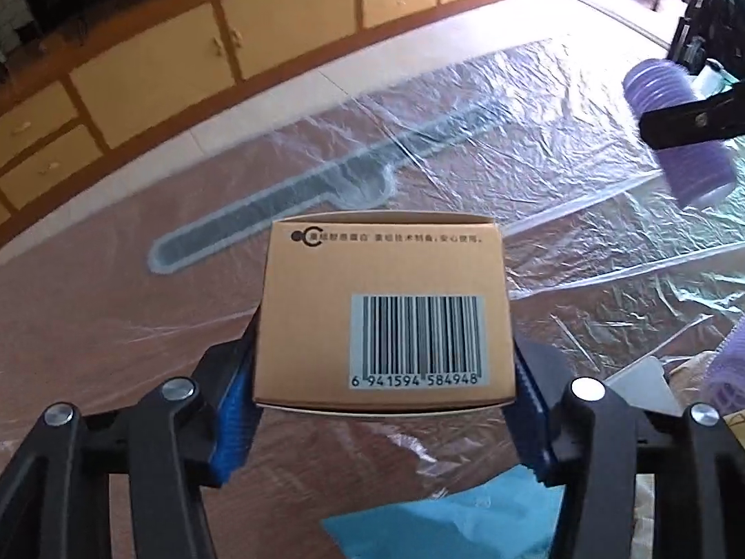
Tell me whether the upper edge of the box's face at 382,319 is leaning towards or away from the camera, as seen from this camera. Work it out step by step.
Normal (right, down, forward): x=0.02, y=-0.36, z=-0.93
Result: Away from the camera.

